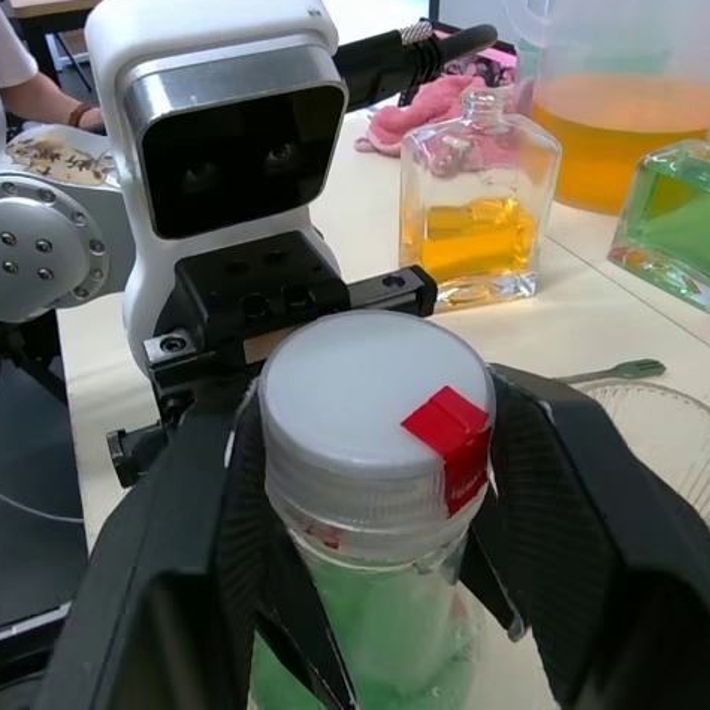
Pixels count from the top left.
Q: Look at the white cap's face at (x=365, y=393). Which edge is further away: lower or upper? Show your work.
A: Normal (right, down, forward): x=-0.04, y=-0.80, z=-0.60
Result: the upper edge
